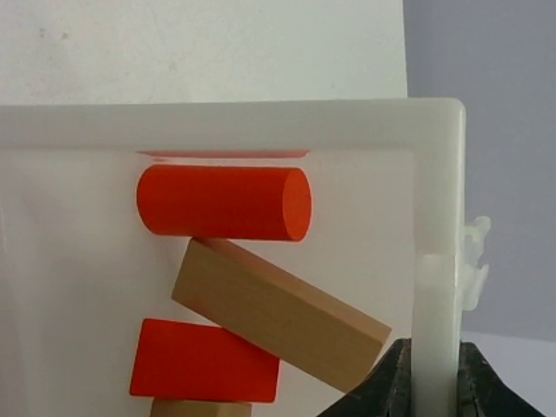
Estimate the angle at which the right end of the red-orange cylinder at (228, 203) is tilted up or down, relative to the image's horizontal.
down by 3°
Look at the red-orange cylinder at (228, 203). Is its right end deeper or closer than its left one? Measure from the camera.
closer
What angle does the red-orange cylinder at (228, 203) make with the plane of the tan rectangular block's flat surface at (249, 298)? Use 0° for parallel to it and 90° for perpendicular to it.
0°
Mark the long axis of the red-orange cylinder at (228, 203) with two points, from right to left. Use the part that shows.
(311, 207) and (137, 199)
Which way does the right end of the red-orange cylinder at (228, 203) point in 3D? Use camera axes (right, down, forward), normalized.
x=0.92, y=0.03, z=-0.39
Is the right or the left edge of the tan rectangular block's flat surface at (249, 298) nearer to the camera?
the right edge
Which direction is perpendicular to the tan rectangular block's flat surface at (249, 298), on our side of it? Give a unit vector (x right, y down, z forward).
x=-0.37, y=-0.16, z=-0.92
